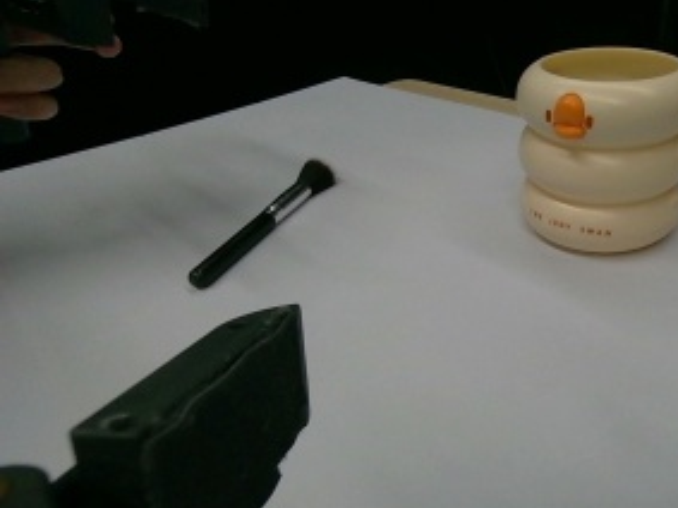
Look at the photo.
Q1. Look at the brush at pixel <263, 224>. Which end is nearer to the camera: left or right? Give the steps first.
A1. Ends: right <328, 167>; left <193, 285>
Axis, left to right (right, down, forward): [0.44, -0.55, 0.71]
Result: left

